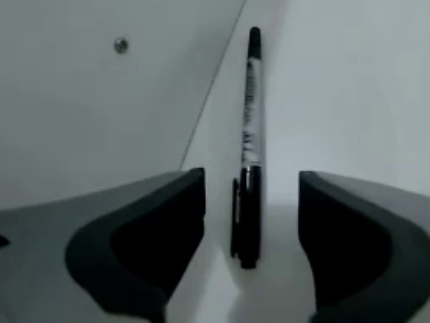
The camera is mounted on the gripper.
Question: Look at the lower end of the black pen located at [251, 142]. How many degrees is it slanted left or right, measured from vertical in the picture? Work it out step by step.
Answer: Ends: lower [245, 268]; upper [256, 27]
Result: Left by 2°.

